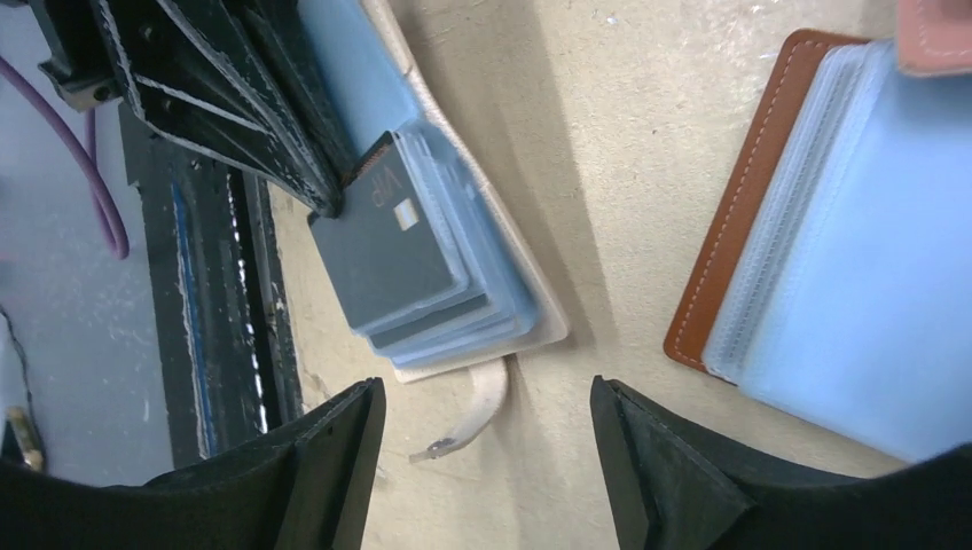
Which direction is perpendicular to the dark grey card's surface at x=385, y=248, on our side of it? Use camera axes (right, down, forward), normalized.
x=-0.69, y=0.26, z=-0.68
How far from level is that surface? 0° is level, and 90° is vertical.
19°.
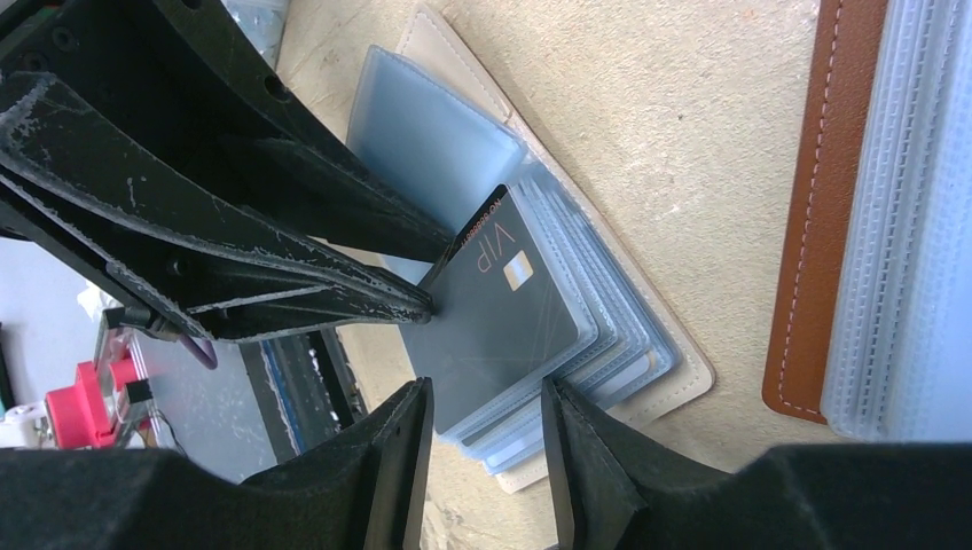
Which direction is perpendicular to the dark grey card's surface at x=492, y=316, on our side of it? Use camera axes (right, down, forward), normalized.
x=-0.75, y=0.05, z=-0.66
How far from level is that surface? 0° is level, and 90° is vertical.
6°.
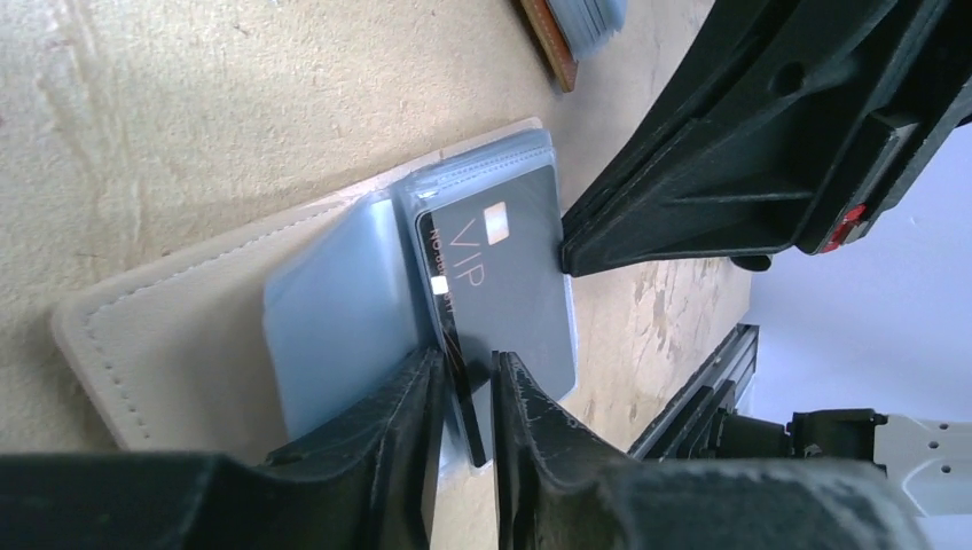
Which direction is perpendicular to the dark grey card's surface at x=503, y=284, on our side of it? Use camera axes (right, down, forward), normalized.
x=0.61, y=0.13, z=-0.78
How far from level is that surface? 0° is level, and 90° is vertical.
16°.
